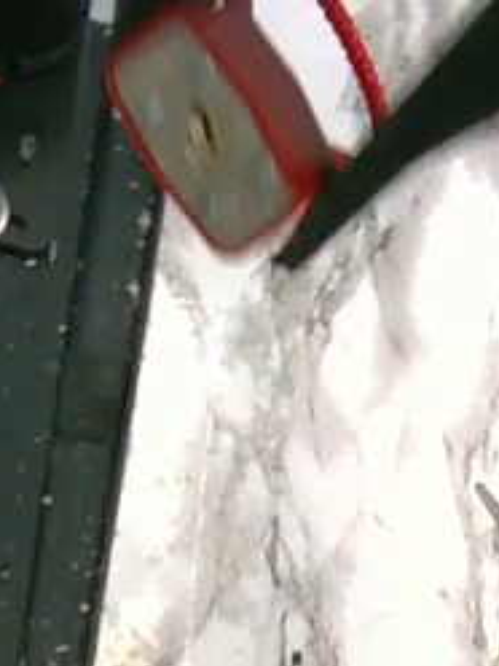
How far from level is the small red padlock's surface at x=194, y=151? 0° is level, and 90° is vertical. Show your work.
Normal (right, down, forward): [-0.23, 0.32, -0.92]
Up: [0.31, -0.34, -0.89]
Result: 51 degrees
